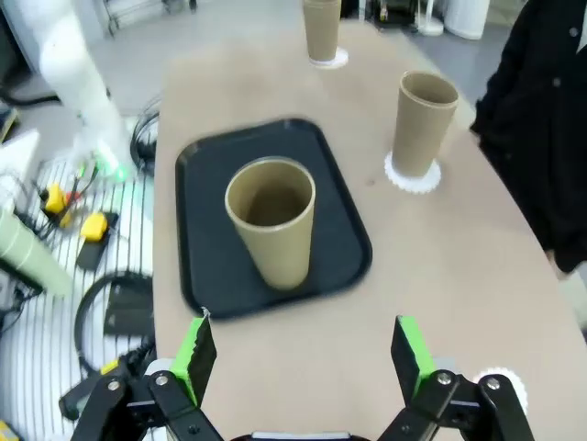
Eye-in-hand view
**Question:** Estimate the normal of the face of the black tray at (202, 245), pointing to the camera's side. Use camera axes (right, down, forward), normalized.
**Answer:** [-0.07, -0.55, -0.83]

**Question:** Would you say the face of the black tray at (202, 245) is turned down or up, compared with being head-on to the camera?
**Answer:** Up.

